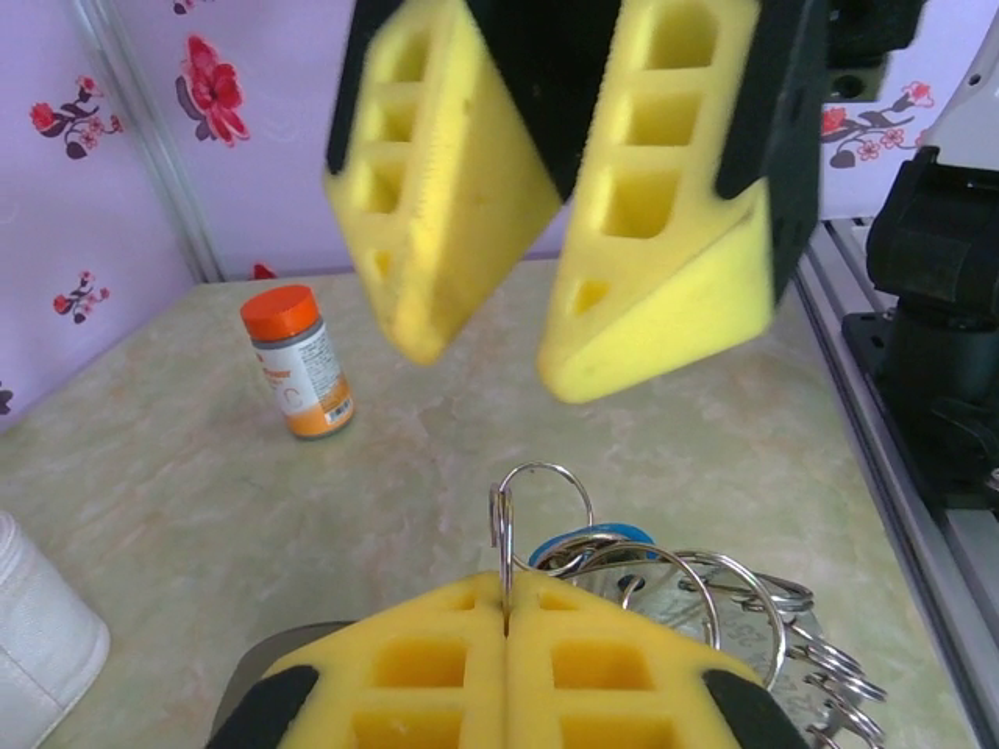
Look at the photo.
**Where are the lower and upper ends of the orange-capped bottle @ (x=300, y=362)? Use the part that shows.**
(x=330, y=433) and (x=269, y=289)

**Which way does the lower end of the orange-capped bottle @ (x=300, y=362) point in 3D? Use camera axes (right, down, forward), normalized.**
[0.19, 0.83, 0.52]

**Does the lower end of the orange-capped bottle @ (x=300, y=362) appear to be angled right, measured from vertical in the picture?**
Yep.

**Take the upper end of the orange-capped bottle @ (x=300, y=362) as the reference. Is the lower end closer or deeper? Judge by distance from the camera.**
Deeper.

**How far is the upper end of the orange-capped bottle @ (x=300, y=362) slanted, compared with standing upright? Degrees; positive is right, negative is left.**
-1

